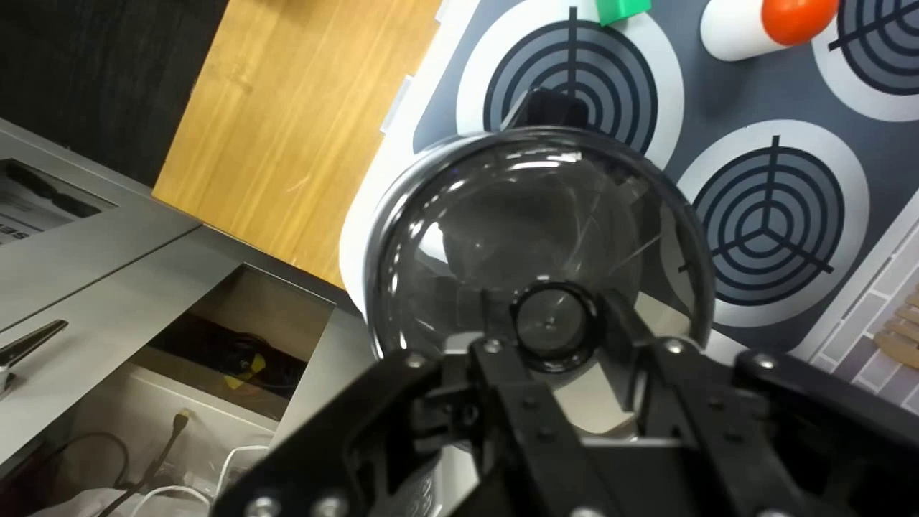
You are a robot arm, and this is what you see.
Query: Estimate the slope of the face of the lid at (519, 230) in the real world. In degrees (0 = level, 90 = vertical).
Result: 8°.
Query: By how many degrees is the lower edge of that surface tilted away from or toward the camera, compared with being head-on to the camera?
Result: 4° away.
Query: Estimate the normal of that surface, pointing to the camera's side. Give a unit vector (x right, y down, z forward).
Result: x=0.02, y=0.11, z=-0.99
